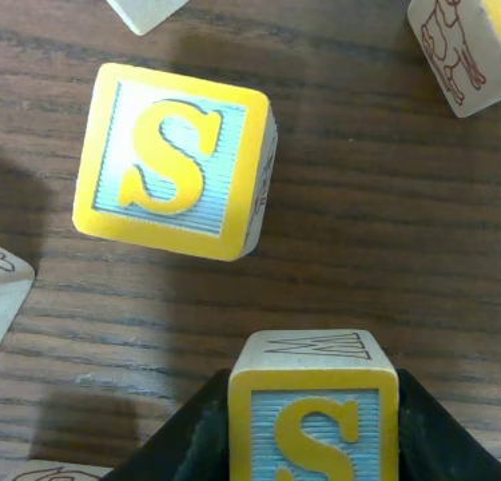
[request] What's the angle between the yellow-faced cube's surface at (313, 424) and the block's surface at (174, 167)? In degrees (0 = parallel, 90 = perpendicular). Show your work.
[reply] Normal (right, down, forward): (-0.12, -0.06, -0.99)
Other normal: (-0.11, 0.02, -0.99)
Result: 5 degrees
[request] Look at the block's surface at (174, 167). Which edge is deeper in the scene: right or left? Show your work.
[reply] Normal (right, down, forward): (-0.11, 0.02, -0.99)
Result: The left edge
